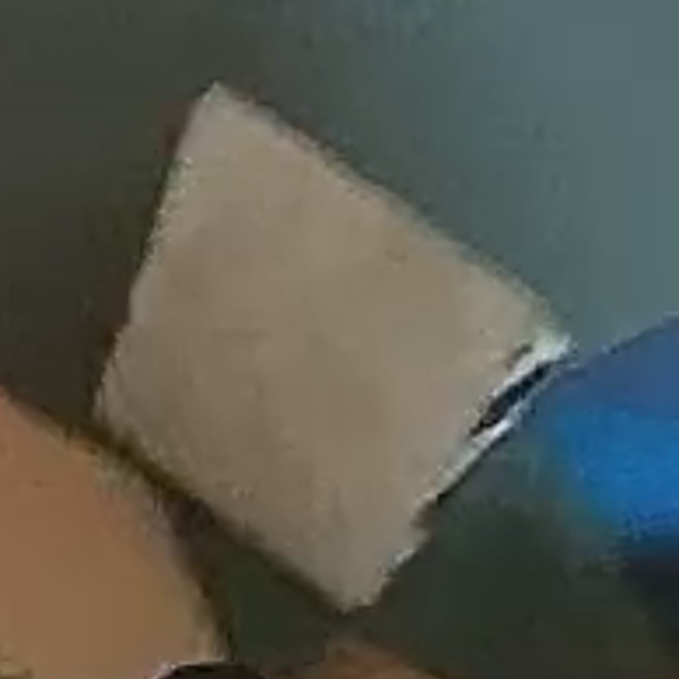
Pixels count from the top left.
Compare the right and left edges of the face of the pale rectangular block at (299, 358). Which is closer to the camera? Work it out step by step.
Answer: Normal (right, down, forward): (-0.47, 0.55, -0.69)
Result: Right
